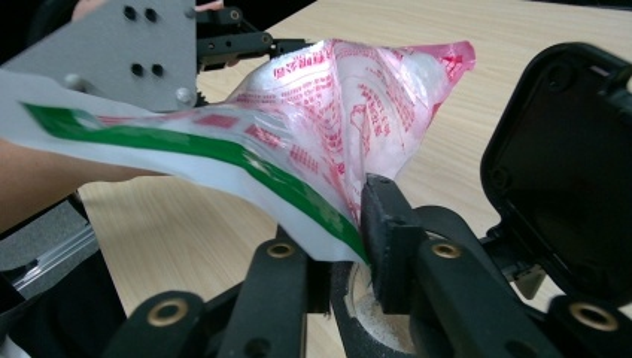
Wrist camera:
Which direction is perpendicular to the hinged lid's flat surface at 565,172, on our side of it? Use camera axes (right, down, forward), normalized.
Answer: [-0.98, 0.16, -0.14]
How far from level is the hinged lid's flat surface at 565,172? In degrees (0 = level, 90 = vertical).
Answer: 78 deg
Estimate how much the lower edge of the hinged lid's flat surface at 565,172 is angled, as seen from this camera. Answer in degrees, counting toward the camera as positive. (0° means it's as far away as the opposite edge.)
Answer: -12
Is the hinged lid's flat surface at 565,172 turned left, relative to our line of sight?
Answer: yep
